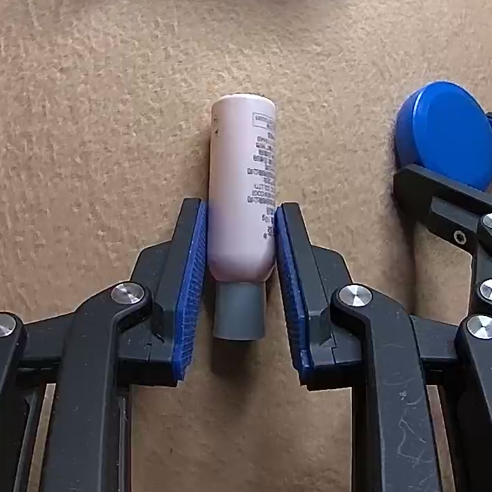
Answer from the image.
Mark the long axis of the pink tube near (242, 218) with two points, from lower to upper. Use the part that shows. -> (237, 342) and (245, 94)
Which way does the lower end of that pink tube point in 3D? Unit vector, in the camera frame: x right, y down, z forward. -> x=-0.03, y=1.00, z=0.06
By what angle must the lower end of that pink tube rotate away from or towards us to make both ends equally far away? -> 0°.
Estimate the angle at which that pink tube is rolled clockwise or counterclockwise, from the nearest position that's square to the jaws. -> CW by 2°.
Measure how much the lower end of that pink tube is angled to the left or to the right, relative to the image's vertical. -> Left by 2°.
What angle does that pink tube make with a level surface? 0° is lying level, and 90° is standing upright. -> 6°.
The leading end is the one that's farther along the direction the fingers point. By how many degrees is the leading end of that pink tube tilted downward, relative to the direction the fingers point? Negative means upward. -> -58
